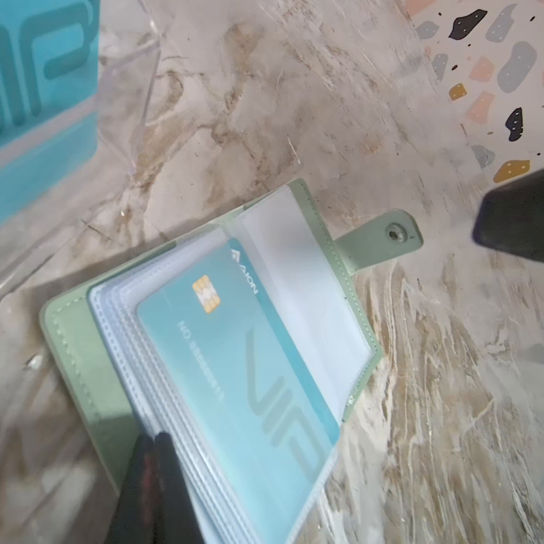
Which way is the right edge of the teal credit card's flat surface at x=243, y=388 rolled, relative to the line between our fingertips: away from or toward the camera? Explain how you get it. Normal (right, down, forward): x=0.78, y=-0.28, z=-0.57
Line between the fingertips: x=0.93, y=0.00, z=0.36
Result: away from the camera
